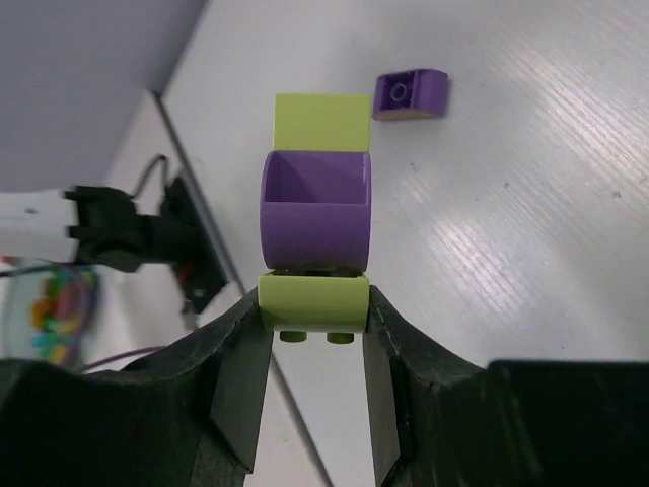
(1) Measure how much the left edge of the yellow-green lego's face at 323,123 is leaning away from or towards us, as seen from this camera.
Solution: away by 2°
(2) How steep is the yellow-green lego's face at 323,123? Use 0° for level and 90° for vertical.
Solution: 42°
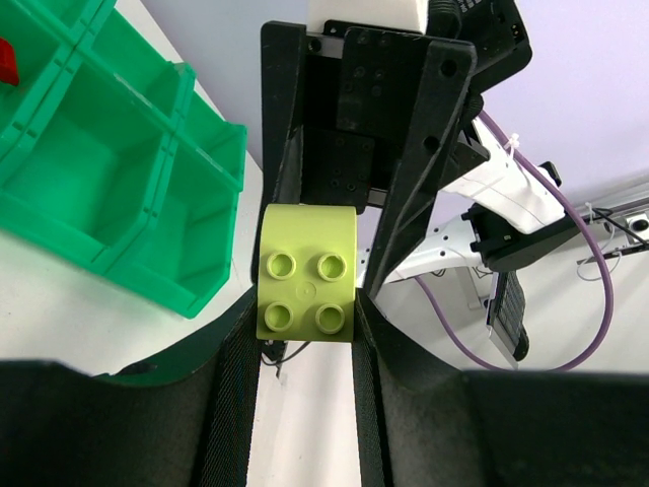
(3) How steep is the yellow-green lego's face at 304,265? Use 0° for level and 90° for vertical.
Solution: 63°
